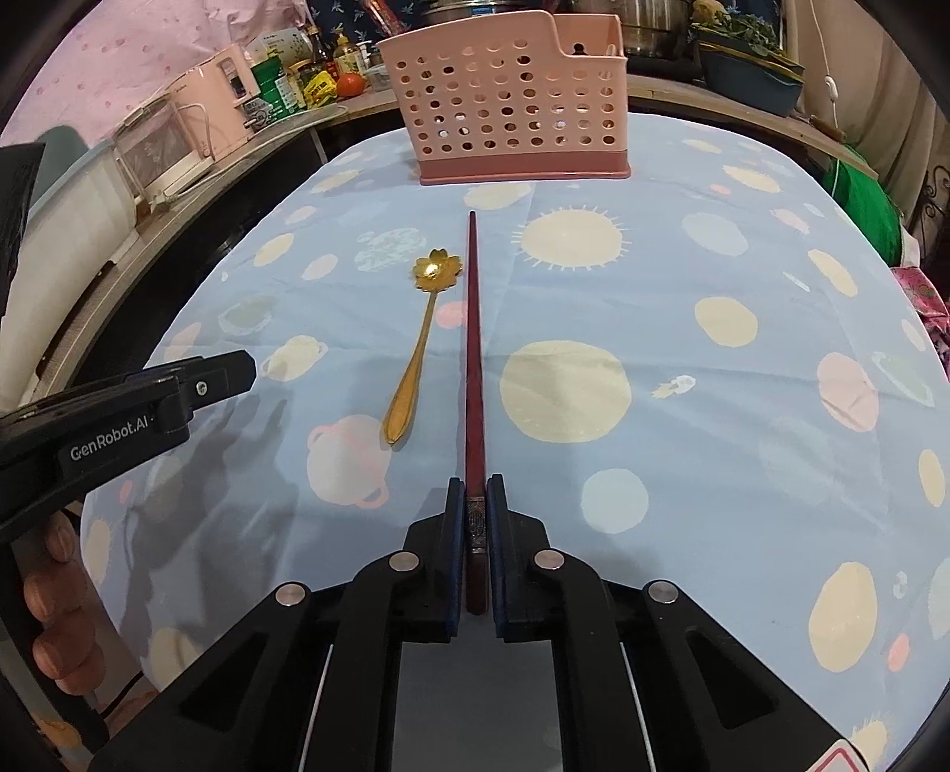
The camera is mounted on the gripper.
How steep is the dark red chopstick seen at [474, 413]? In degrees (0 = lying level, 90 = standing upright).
3 degrees.
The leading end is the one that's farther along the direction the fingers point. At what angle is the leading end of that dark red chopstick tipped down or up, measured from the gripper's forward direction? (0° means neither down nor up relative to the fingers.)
39 degrees up.
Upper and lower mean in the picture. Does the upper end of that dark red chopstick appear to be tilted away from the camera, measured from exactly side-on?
Yes.
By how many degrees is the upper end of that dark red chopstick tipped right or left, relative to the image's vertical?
1 degree left.
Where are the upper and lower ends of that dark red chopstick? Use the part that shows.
[471, 211] and [478, 614]
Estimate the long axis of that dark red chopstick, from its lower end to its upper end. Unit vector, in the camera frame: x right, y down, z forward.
x=-0.01, y=-0.78, z=0.62
